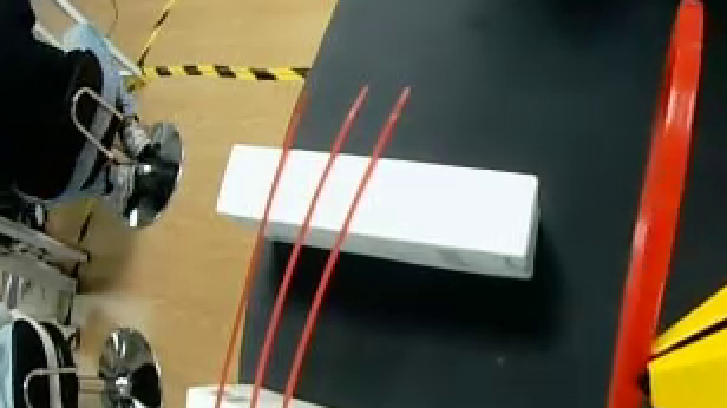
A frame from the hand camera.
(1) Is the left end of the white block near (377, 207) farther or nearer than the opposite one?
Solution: farther
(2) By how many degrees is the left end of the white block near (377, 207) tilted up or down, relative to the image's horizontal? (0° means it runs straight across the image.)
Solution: up by 8 deg
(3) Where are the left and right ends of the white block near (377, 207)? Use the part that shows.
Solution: (219, 185) and (539, 229)
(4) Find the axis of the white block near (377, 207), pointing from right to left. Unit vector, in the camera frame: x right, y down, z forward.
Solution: x=-0.91, y=-0.12, z=0.38
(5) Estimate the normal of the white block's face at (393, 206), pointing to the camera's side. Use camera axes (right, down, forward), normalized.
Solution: x=-0.35, y=-0.29, z=-0.89
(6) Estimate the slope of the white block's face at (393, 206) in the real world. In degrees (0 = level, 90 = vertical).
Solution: 0 deg
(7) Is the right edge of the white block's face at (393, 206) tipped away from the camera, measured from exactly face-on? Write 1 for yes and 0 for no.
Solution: 0
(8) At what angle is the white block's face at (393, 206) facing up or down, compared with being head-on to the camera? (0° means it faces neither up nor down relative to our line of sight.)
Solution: up by 18 deg
